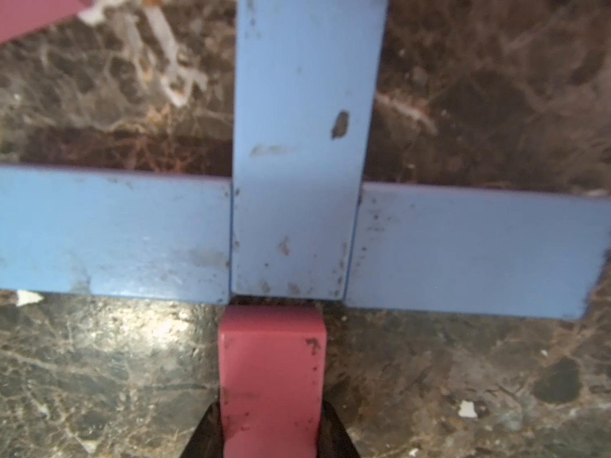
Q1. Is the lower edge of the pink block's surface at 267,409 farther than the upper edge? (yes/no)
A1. yes

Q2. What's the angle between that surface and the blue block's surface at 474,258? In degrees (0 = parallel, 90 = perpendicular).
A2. 2 degrees

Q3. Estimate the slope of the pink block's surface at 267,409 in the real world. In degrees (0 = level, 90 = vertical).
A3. 2 degrees

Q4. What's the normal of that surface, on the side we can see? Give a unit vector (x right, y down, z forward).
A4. x=0.11, y=0.18, z=-0.98

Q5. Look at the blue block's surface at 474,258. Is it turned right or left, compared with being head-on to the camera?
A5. right

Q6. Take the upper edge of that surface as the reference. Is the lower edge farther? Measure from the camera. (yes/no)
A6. yes

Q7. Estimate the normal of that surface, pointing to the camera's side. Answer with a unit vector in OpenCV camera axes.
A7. x=0.12, y=0.22, z=-0.97

